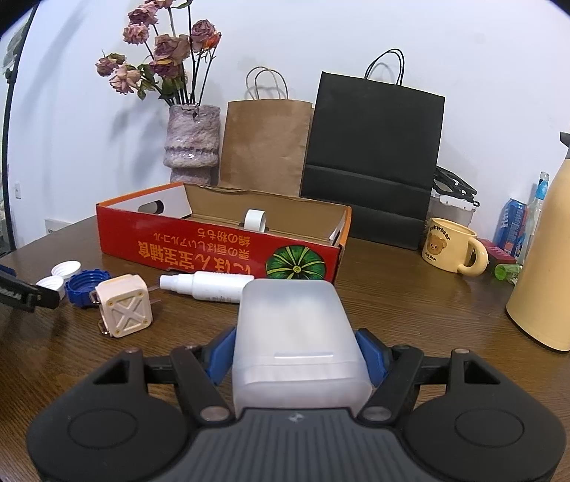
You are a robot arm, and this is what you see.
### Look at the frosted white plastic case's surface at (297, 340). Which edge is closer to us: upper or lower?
lower

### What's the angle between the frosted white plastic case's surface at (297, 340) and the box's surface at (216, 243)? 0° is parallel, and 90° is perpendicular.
86 deg

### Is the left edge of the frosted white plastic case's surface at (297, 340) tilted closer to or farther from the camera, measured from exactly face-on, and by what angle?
4 deg closer

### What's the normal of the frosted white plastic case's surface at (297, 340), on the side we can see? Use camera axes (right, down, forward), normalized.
(0.03, -0.95, -0.30)

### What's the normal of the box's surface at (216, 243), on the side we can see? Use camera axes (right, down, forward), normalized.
(-0.25, 0.34, -0.90)

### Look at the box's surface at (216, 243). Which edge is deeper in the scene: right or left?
left

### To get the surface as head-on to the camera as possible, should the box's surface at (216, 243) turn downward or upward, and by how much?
turn it 24 deg up

